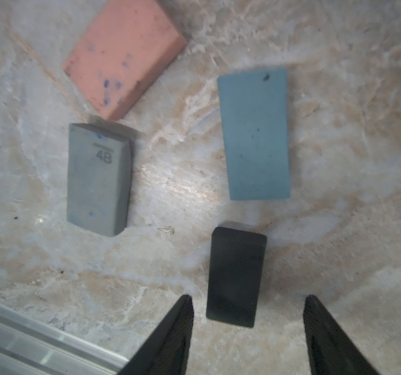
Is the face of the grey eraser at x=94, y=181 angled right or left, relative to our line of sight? left
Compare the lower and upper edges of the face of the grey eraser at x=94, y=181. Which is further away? the lower edge
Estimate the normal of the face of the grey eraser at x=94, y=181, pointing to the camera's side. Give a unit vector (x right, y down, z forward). x=-0.33, y=0.29, z=-0.90
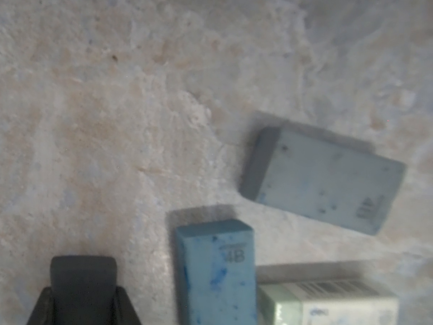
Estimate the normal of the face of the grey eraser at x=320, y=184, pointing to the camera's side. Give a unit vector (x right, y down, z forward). x=0.46, y=0.17, z=-0.87
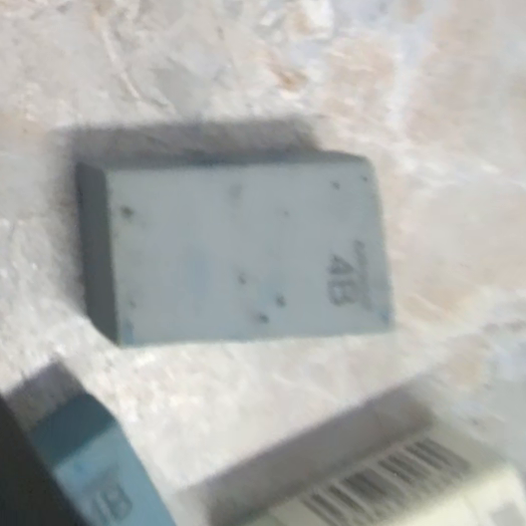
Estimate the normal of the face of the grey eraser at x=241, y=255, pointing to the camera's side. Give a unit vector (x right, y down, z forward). x=0.59, y=0.22, z=-0.78
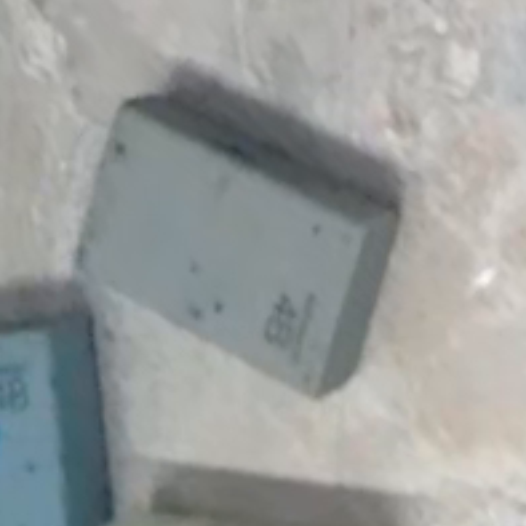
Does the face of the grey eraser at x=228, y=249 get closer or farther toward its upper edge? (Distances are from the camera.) closer
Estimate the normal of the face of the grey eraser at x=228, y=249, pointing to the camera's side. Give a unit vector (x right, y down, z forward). x=-0.58, y=0.17, z=-0.80
